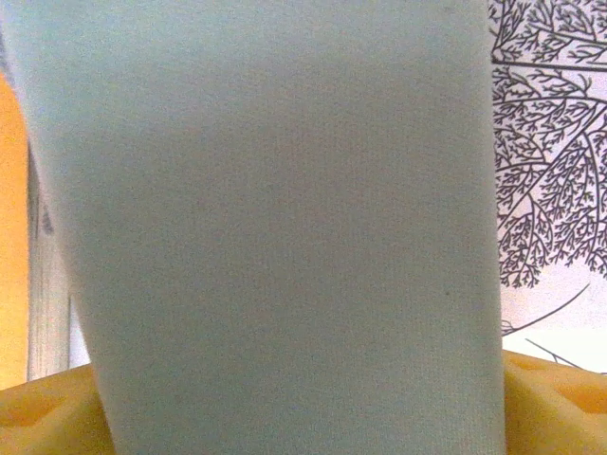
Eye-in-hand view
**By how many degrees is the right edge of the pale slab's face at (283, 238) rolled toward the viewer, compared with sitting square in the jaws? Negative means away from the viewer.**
-4

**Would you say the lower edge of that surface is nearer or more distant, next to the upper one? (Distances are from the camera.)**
more distant

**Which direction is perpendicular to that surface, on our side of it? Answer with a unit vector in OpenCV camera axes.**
x=0.06, y=0.15, z=-0.99

